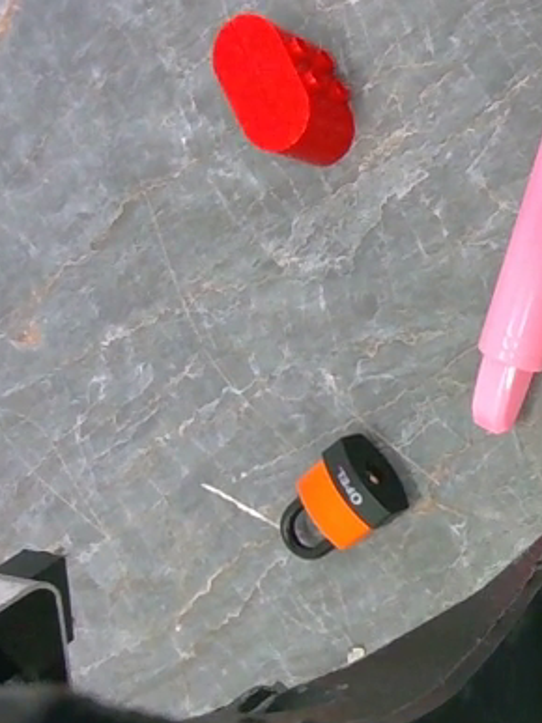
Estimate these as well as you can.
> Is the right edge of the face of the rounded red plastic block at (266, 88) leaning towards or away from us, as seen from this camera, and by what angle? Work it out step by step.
Normal (right, down, forward): (-0.64, 0.05, -0.76)
Result: towards us by 40 deg
